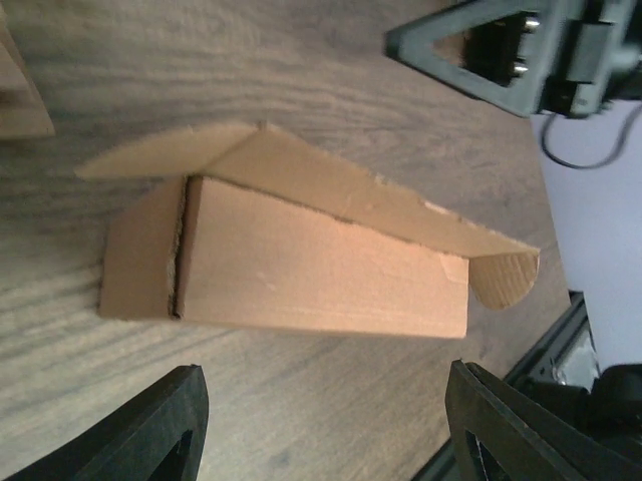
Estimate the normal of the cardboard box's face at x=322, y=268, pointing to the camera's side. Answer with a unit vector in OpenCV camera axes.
[0.65, -0.09, -0.75]
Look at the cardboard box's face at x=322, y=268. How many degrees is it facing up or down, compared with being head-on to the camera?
3° up.
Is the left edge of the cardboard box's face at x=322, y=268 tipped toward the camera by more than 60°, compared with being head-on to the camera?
Nope.
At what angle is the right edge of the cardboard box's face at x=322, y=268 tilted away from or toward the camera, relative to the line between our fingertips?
42° away.
